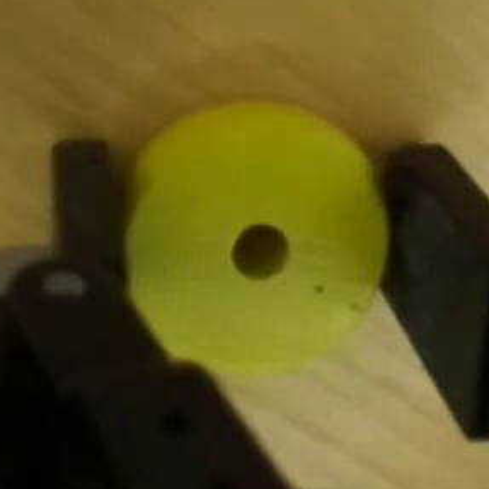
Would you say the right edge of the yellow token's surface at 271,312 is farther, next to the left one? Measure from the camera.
Yes.
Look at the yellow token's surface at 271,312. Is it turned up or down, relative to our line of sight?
Down.
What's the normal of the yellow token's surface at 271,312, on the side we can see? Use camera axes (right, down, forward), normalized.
[0.22, 0.35, -0.91]
